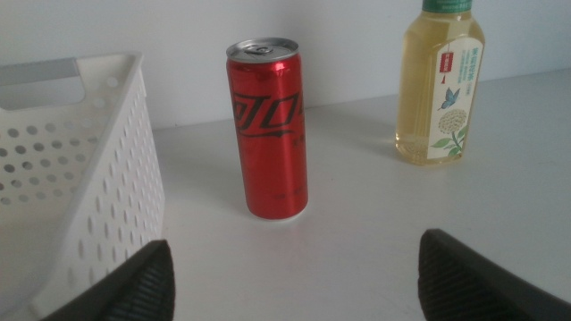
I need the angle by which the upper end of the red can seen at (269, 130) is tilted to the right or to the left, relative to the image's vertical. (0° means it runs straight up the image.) 5° to the left.
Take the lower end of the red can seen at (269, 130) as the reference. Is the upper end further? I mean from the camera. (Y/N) N
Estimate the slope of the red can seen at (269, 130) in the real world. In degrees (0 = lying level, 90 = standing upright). 87°.
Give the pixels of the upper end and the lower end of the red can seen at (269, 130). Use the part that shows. (261, 38) and (277, 219)
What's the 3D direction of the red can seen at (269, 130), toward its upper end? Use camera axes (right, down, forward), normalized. (-0.06, -0.83, -0.55)
